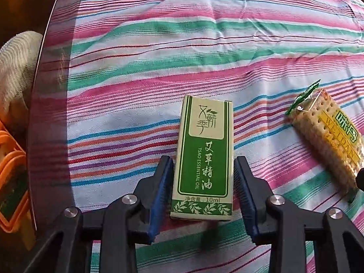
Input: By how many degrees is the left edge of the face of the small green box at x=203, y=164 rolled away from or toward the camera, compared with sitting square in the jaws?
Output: 7 degrees toward.
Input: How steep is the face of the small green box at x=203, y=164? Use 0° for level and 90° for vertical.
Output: 3 degrees.
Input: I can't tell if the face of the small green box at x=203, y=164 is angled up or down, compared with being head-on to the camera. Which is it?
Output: Up.
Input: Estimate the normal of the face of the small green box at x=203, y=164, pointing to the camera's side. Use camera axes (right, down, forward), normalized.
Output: x=0.05, y=-0.34, z=-0.94
